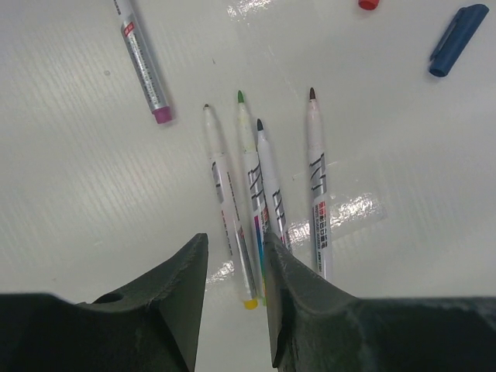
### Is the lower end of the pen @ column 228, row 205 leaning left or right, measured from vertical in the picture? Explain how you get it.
Ends: lower column 251, row 309; upper column 205, row 105
Result: Right

